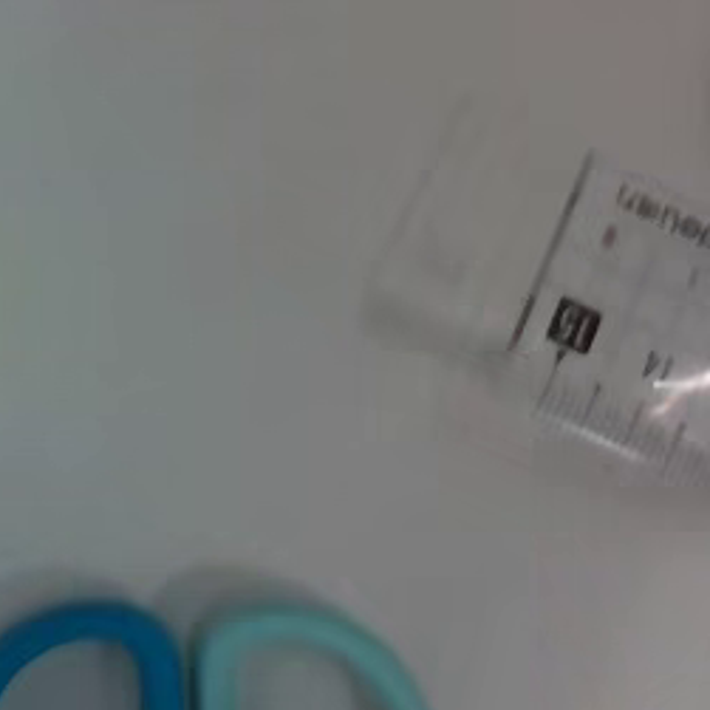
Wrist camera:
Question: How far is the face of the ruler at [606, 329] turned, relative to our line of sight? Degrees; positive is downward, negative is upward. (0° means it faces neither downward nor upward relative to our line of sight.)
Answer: -5

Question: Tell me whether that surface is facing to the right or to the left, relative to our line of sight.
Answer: Right.

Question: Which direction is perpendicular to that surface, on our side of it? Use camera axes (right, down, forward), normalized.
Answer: (0.28, -0.07, -0.96)

